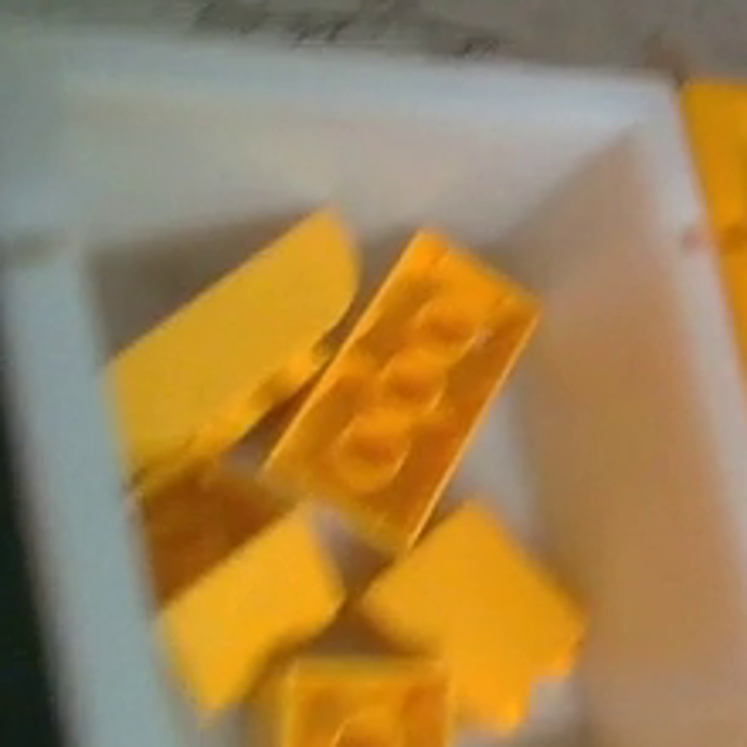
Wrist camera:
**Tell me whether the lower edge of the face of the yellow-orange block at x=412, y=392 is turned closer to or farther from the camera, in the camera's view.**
closer to the camera

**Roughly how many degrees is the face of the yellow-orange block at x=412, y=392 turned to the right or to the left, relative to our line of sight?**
22 degrees to the right

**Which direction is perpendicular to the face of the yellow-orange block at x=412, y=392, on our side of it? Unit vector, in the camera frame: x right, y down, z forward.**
[0.34, -0.30, -0.89]

